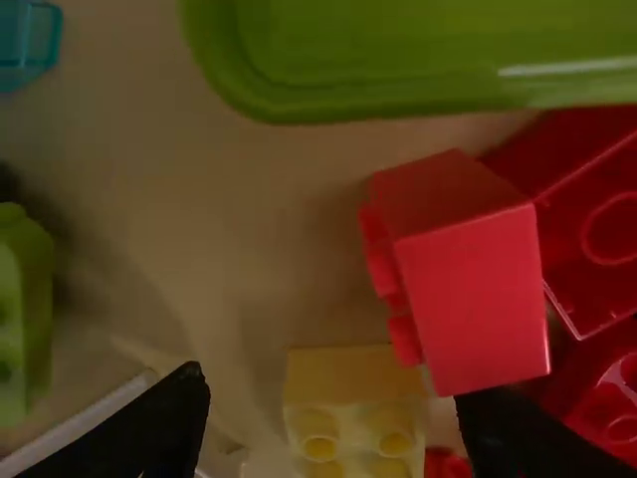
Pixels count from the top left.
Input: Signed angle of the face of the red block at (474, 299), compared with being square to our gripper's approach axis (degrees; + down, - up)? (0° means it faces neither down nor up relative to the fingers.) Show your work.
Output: Normal (right, down, forward): (0.01, 0.50, -0.87)
Fingers: (0.02, -0.43, 0.90)
Result: 4
